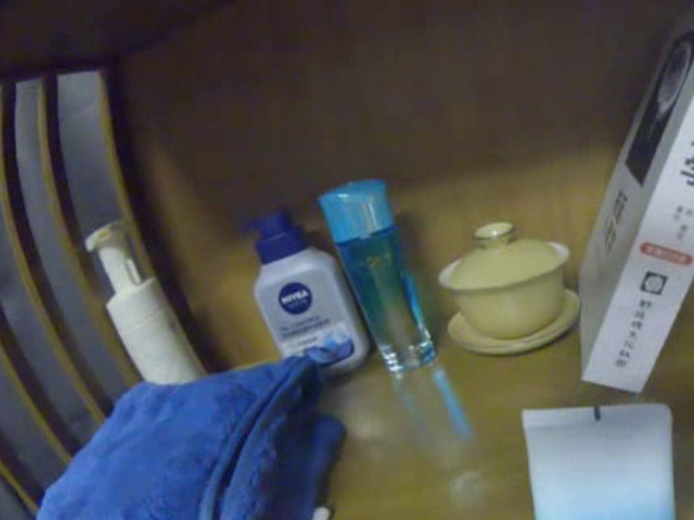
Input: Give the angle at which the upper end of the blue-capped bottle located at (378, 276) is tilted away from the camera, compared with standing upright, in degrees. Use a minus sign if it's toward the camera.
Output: 0
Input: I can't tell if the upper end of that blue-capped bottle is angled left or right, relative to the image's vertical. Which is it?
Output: Left
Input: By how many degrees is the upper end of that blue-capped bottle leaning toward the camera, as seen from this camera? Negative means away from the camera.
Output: 18
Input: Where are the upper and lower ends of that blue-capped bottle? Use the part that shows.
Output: (346, 184) and (416, 367)
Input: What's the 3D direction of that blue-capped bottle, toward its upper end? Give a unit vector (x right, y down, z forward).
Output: [-0.34, -0.91, -0.24]
